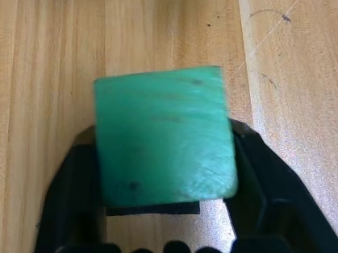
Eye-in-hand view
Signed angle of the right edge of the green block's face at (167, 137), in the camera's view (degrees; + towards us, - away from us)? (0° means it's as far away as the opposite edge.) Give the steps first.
Normal (right, down, forward): x=0.06, y=-0.19, z=-0.98
Result: -3

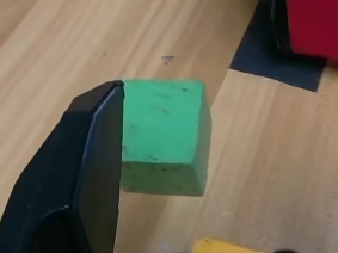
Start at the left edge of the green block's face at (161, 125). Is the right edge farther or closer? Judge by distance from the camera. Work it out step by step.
Normal (right, down, forward): x=-0.16, y=-0.42, z=-0.89
Result: Closer

